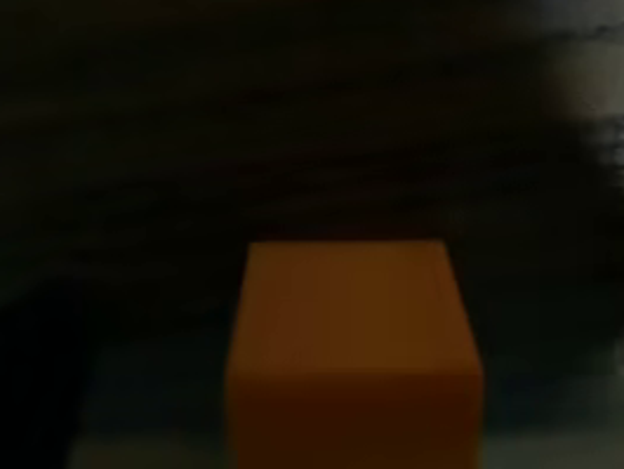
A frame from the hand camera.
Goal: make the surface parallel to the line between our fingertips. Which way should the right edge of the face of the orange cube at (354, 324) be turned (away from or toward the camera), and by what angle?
turn it 1° toward the camera

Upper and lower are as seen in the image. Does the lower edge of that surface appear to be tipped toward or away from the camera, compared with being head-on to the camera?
toward

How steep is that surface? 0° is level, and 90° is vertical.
90°

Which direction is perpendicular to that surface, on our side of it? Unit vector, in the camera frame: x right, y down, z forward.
(-0.02, -0.89, -0.45)

